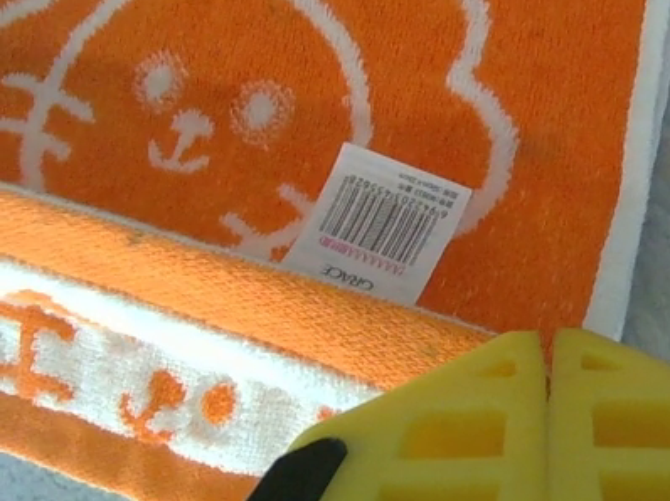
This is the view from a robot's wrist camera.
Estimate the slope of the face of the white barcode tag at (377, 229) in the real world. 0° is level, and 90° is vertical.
1 degree
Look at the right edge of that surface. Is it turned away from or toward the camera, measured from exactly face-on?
toward
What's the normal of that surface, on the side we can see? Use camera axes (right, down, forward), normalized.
(-0.44, 0.02, -0.90)
